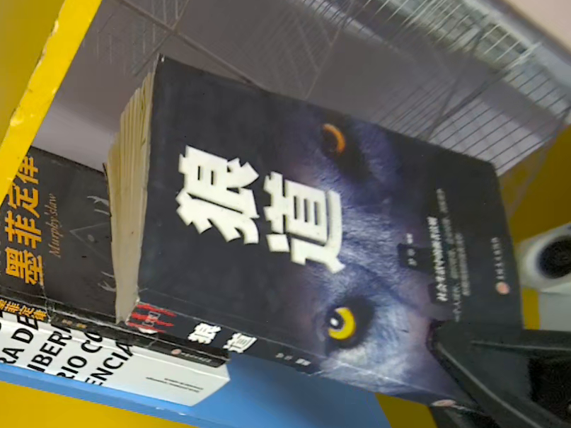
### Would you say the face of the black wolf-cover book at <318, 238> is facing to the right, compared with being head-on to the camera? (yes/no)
Yes

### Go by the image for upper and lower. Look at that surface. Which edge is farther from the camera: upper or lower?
The upper edge

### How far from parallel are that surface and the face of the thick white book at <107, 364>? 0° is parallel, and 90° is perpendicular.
72°

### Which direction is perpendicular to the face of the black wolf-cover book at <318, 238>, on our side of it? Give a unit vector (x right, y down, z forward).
[0.63, -0.50, -0.59]

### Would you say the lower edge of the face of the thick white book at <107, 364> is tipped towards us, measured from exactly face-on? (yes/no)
No

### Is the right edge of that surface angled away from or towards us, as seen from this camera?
Away from us

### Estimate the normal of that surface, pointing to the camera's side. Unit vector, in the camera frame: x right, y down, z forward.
[0.39, 0.64, -0.66]

